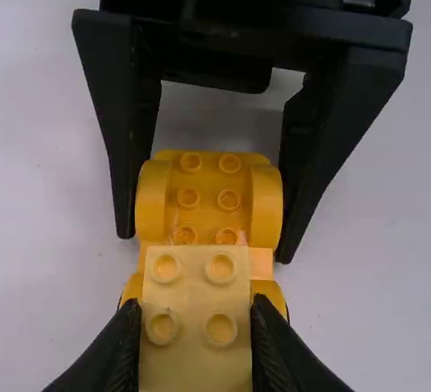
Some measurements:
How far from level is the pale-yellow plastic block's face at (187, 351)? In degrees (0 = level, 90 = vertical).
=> 5°
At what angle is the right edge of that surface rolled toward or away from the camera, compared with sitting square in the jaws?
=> 6° toward the camera
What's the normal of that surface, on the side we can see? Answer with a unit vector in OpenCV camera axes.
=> x=-0.04, y=-0.38, z=-0.92
